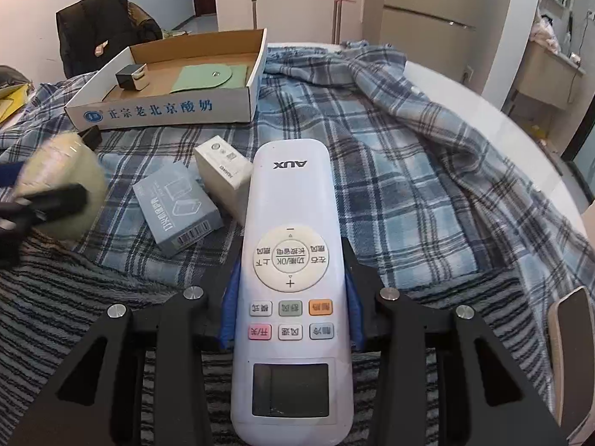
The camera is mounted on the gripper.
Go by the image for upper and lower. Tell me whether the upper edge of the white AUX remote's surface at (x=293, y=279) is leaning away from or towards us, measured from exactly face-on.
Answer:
Away.
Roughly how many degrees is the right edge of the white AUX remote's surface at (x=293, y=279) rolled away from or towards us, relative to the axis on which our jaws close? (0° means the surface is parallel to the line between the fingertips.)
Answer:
Towards by 6°.
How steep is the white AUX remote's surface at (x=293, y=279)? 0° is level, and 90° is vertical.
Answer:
6°.
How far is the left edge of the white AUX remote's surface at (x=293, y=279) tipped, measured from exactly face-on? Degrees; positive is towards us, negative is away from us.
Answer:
-5
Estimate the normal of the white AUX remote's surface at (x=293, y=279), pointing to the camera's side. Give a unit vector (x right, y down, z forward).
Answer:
[-0.06, -0.53, -0.85]
